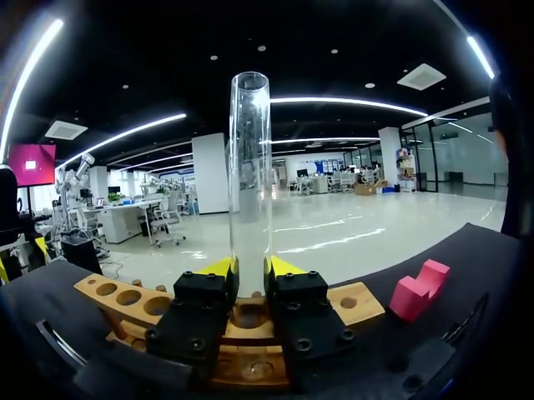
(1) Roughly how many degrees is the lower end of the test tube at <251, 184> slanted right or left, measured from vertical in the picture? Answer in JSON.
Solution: {"direction": "none", "degrees": 0}
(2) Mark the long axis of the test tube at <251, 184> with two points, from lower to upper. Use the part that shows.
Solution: <252, 297> and <251, 72>
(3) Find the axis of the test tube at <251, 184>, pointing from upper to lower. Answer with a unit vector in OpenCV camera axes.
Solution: (0.01, 1.00, 0.02)
